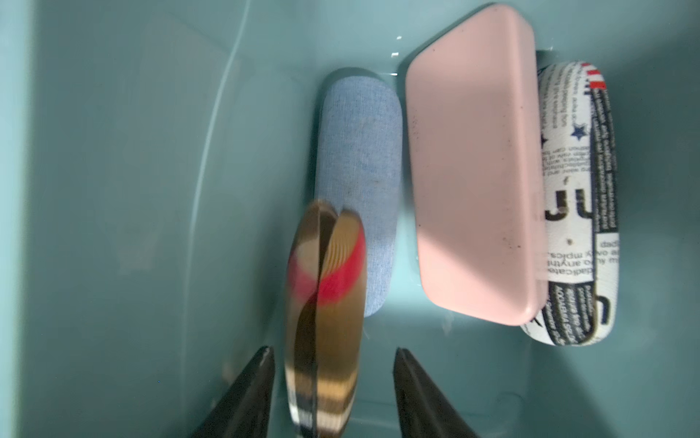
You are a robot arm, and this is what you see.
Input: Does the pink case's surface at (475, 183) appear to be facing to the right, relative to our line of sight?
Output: No.
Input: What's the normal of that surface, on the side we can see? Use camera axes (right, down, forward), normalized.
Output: x=-0.72, y=0.09, z=-0.69
